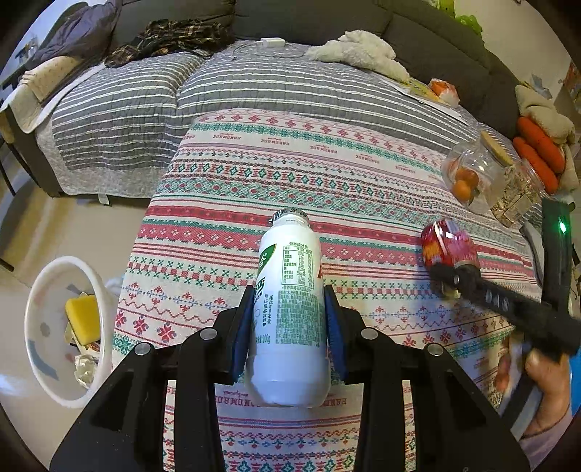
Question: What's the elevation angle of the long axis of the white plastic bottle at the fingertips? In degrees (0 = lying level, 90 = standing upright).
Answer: 10°

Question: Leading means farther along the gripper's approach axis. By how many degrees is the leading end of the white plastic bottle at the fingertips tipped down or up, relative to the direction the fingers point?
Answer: 34° up

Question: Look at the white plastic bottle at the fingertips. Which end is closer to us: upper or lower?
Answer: Lower

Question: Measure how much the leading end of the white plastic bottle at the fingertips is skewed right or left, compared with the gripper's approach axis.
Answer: 1° right

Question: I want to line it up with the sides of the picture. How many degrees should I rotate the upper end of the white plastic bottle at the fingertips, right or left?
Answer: Turn it 1° left

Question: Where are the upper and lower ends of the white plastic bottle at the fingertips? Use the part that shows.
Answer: column 290, row 208 and column 287, row 406

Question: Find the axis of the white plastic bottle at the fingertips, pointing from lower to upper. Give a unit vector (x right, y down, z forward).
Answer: [0.01, -0.75, 0.66]

